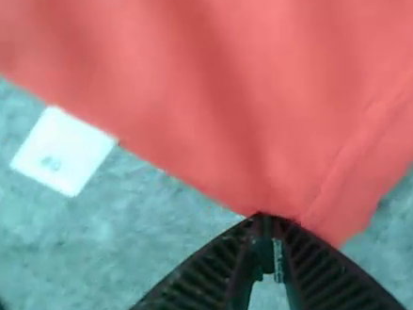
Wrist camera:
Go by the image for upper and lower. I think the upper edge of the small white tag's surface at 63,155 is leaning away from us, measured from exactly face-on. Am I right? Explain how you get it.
Normal (right, down, forward): x=-0.21, y=0.42, z=-0.88
Result: no
